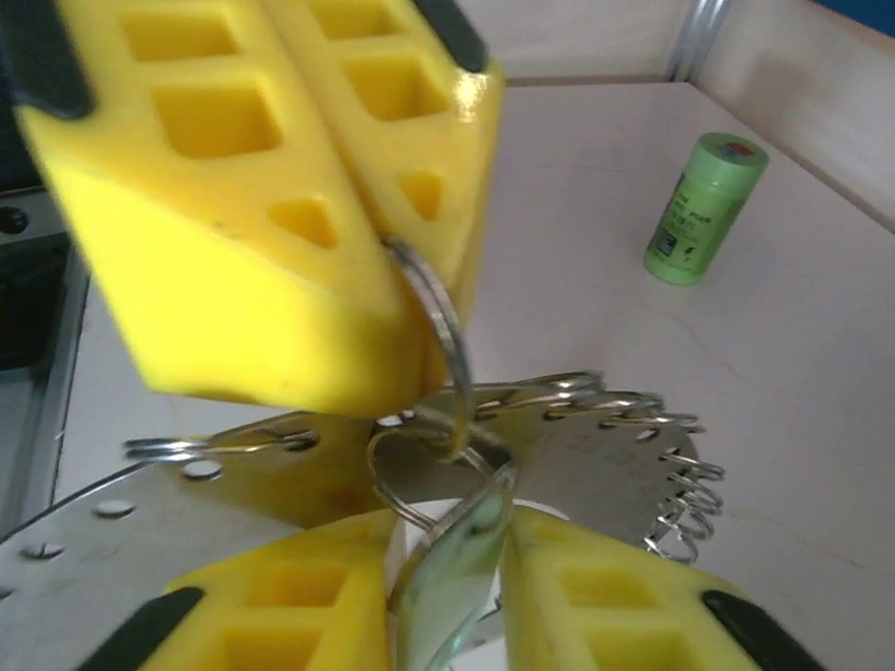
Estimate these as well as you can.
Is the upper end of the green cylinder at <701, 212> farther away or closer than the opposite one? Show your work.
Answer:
Ends: upper <741, 137>; lower <664, 280>
Axis, lower to upper (right, down, forward): (0.12, -0.69, -0.72)
Result: closer
